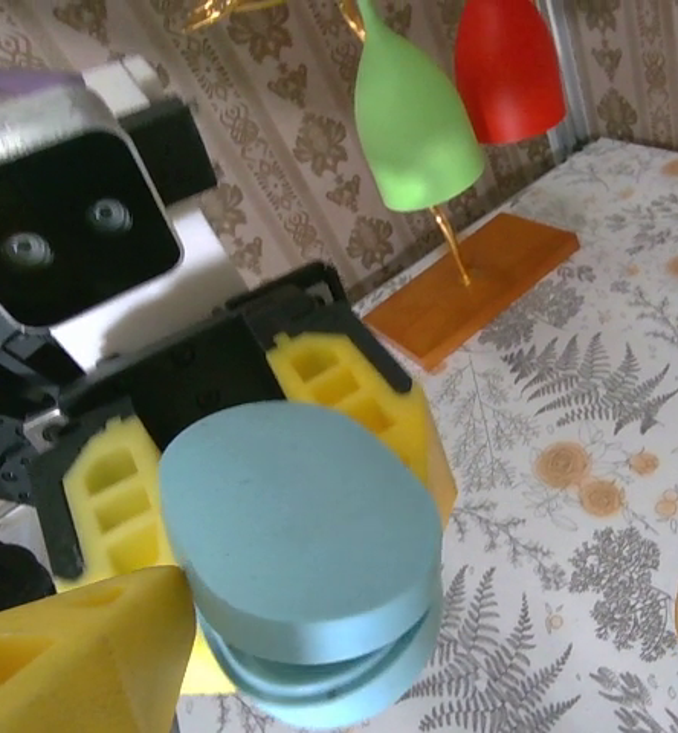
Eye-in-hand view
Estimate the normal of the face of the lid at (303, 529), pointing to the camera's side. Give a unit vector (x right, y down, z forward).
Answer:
(-0.11, -0.75, -0.65)
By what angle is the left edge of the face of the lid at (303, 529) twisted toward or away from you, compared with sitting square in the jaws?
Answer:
0 deg
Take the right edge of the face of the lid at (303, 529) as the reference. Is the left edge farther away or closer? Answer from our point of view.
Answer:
farther away
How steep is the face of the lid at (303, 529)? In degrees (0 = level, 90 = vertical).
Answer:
21 deg
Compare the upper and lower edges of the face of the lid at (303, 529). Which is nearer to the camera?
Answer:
the lower edge
